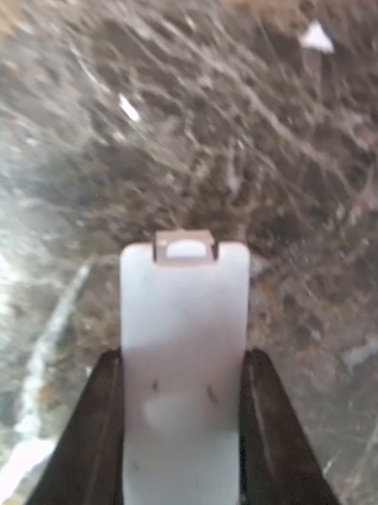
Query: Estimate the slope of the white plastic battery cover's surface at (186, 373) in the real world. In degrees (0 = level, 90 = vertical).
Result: 7°.
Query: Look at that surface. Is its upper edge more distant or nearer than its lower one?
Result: Nearer.
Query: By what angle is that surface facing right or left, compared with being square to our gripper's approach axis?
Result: 5° right.
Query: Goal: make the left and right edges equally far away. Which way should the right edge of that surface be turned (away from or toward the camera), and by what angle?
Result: Turn it 7° toward the camera.
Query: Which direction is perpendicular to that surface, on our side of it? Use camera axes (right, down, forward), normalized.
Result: (0.11, 0.42, -0.90)
